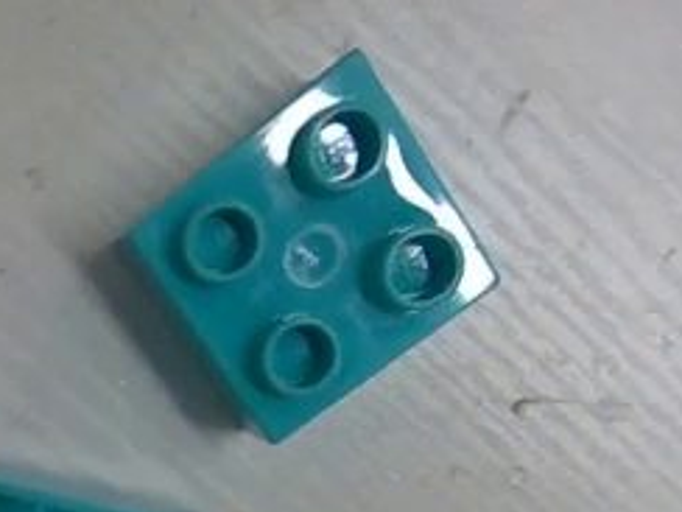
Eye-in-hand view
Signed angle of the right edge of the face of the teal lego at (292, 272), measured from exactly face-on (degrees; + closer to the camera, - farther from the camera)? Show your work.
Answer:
Normal (right, down, forward): x=0.22, y=-0.05, z=-0.97
Result: -11
